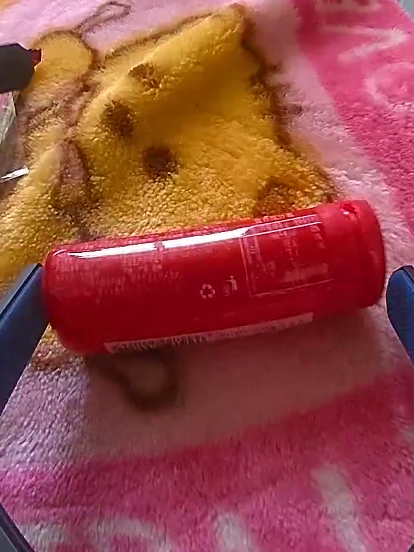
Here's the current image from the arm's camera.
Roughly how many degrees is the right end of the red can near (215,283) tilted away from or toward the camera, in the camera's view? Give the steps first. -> Ends: right (383,244); left (45,307)
Axis, left to right (right, down, forward): x=0.98, y=-0.18, z=-0.01
Result: 1° away from the camera
